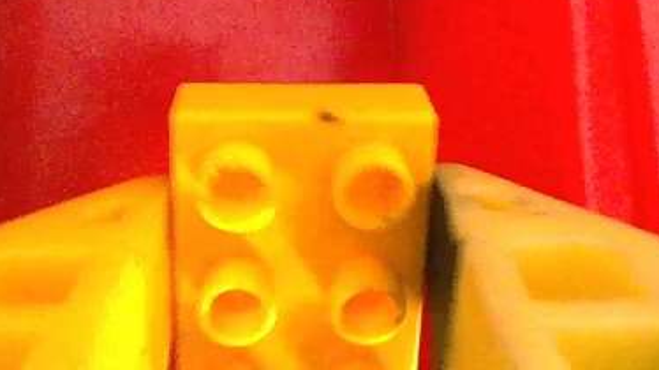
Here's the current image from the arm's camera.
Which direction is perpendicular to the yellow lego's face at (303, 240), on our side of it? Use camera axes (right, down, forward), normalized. (0.07, 0.47, -0.88)
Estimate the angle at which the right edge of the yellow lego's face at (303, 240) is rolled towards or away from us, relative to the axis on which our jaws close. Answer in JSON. {"direction": "away", "degrees": 3}
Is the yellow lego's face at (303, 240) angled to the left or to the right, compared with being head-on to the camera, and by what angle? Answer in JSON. {"direction": "right", "degrees": 3}
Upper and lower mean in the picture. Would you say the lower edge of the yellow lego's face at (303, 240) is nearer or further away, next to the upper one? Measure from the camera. further away
